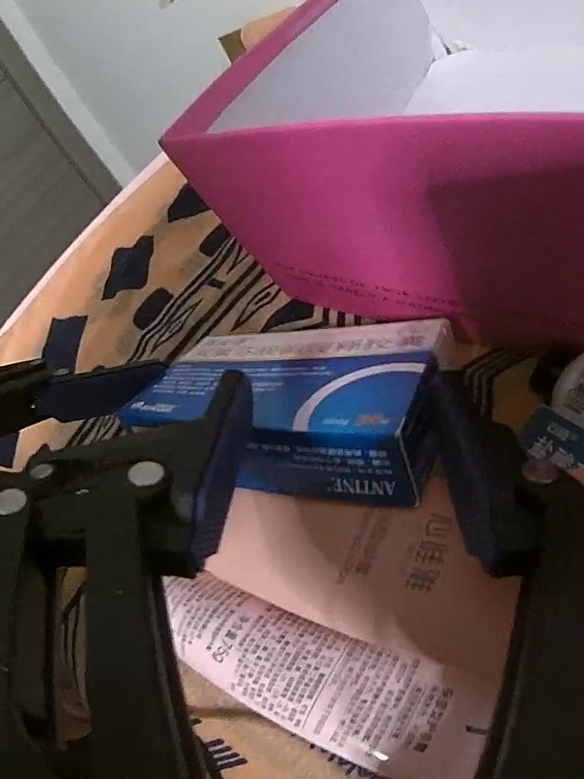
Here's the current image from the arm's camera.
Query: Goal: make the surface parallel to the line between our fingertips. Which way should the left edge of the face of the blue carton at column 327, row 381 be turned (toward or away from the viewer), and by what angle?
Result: Turn it 19° toward the viewer.
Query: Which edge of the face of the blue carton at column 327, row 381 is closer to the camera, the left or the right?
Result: The right edge.
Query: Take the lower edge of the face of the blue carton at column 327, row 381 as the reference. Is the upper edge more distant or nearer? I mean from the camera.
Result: More distant.
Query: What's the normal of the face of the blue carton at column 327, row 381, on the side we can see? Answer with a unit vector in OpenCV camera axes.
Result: [-0.37, -0.74, -0.56]
